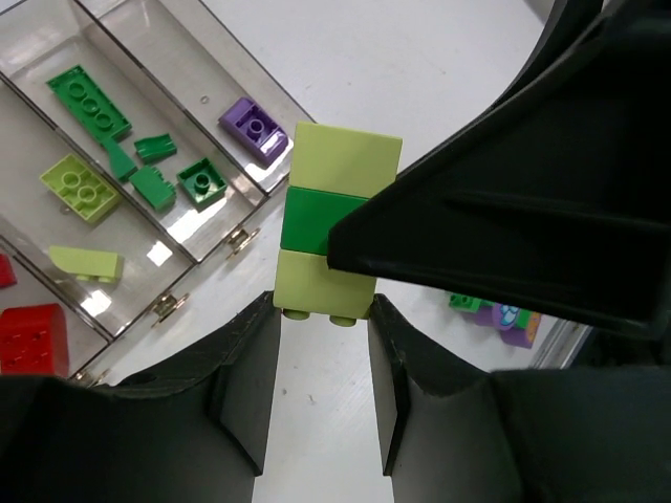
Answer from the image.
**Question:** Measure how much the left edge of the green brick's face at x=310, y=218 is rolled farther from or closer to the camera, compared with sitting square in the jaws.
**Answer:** 0 degrees

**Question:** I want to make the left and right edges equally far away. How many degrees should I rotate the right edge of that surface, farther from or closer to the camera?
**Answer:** Turn it 4 degrees farther from the camera

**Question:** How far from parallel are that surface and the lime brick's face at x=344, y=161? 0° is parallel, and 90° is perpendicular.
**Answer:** 4 degrees

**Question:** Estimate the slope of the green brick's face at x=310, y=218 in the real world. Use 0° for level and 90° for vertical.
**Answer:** 28 degrees

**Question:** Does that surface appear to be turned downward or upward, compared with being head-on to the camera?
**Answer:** Down

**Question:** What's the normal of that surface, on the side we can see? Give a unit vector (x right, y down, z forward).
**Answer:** [-0.01, 0.24, -0.97]

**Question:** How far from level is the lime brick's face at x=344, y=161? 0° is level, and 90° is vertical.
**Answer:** 25 degrees

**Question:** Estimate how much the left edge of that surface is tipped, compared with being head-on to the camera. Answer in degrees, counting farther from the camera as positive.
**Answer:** -2

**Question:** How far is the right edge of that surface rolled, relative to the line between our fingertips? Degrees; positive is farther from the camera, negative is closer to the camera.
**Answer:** 2

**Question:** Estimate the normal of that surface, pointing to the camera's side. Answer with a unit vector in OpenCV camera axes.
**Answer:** [0.02, 0.18, -0.98]

